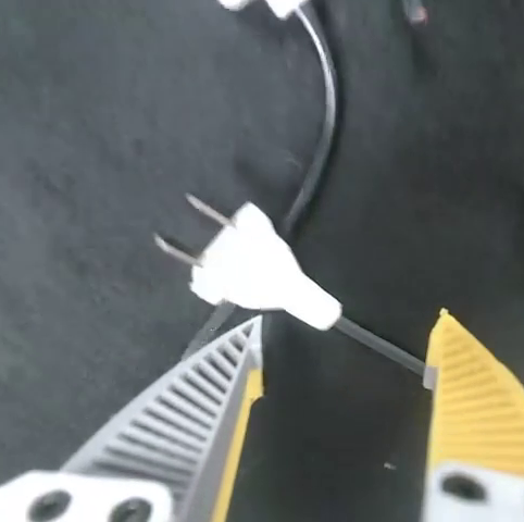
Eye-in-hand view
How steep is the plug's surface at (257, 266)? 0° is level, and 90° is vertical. 5 degrees
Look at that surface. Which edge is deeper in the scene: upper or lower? lower
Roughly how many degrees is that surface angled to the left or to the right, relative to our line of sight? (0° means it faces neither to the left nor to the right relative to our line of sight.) right by 2 degrees
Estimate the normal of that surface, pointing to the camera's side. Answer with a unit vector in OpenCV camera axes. [0.04, 0.19, -0.98]
